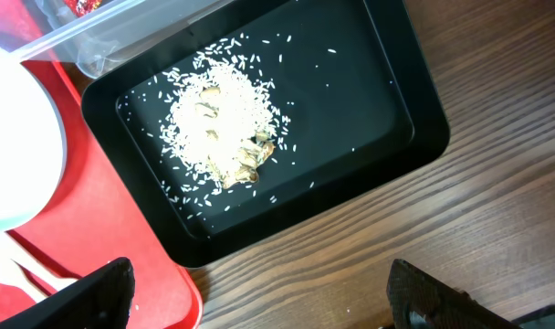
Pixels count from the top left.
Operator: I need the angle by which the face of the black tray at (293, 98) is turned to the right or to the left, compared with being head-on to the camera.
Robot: Right by 5 degrees.
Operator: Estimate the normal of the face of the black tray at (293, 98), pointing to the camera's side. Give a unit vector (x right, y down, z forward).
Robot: [0.04, 0.22, -0.98]
